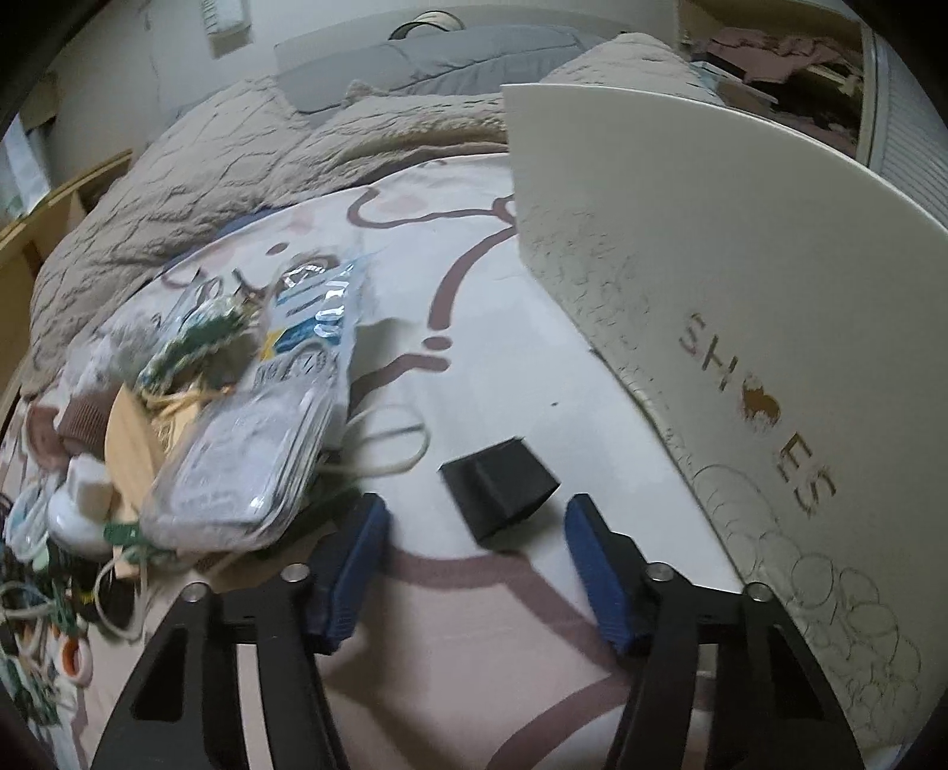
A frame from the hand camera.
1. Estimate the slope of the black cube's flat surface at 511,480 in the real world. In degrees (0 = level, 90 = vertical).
10 degrees
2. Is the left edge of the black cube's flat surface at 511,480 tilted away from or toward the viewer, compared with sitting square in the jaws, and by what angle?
4 degrees toward the viewer
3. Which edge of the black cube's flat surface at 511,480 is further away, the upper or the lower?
The upper edge
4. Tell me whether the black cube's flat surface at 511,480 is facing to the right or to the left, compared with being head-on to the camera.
To the right
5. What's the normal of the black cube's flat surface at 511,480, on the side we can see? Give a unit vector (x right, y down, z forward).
[0.07, -0.68, -0.73]
